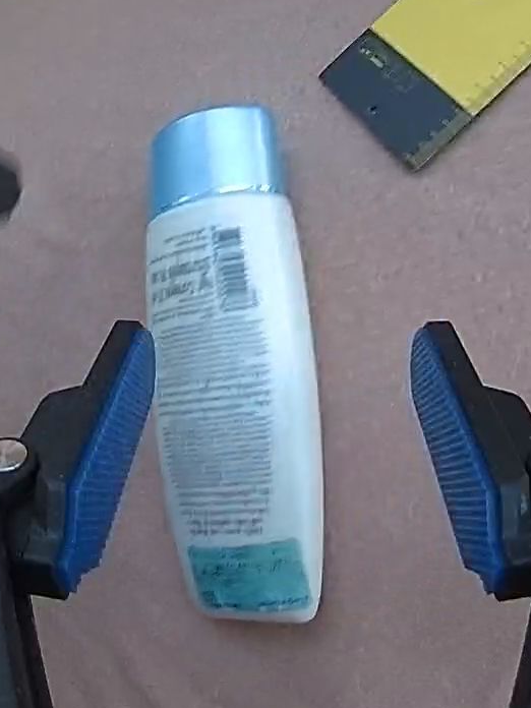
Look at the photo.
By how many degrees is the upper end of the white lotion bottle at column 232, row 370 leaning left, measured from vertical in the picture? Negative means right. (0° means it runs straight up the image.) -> 6
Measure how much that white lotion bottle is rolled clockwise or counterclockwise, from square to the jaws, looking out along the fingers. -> 8° counterclockwise.
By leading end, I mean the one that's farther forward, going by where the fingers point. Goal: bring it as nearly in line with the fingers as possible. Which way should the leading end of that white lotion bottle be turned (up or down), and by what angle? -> Turn it 53° down.
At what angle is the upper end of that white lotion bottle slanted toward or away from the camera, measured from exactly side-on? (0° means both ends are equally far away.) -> 6° away.
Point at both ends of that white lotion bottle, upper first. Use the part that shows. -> column 209, row 107 and column 263, row 628
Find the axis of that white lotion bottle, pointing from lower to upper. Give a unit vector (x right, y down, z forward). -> x=-0.11, y=-0.99, z=0.10
